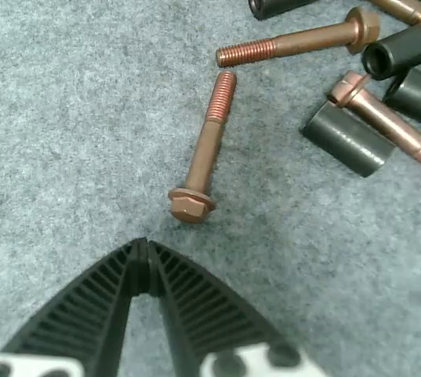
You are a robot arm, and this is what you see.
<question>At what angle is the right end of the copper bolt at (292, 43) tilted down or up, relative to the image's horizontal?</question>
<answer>11 degrees up</answer>
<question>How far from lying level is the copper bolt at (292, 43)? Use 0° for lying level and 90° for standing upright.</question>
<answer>5 degrees</answer>
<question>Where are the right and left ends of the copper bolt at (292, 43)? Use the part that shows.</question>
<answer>(379, 27) and (216, 58)</answer>
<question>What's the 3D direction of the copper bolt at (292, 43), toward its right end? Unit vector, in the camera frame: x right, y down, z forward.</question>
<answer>(0.99, -0.16, 0.03)</answer>
